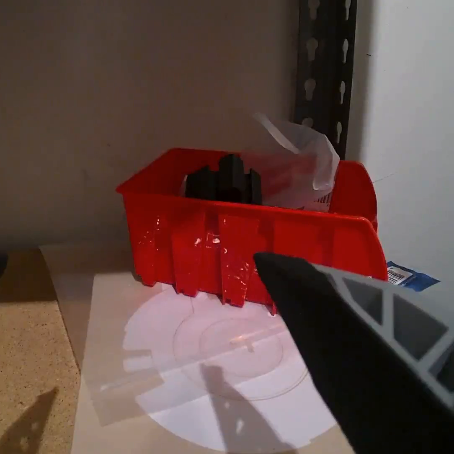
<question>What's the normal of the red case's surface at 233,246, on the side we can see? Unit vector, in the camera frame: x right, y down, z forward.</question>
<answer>[-0.23, 0.56, -0.80]</answer>
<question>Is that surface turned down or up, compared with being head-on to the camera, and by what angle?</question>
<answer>down by 38 degrees</answer>
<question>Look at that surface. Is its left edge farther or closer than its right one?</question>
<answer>farther</answer>
